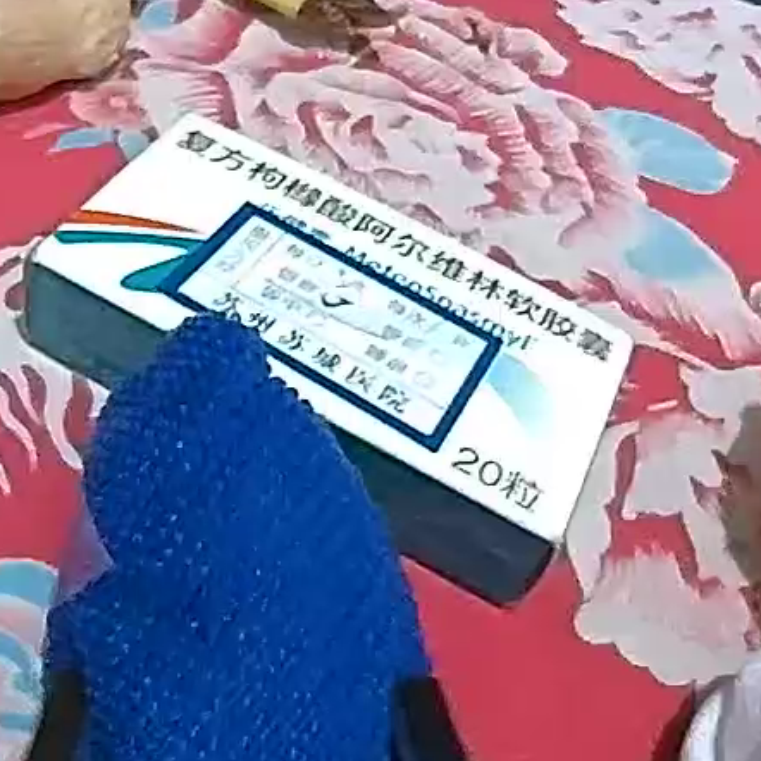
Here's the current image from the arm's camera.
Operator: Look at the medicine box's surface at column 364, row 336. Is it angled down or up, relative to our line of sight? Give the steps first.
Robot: Normal (right, down, forward): x=0.29, y=-0.63, z=-0.73
Result: Up.
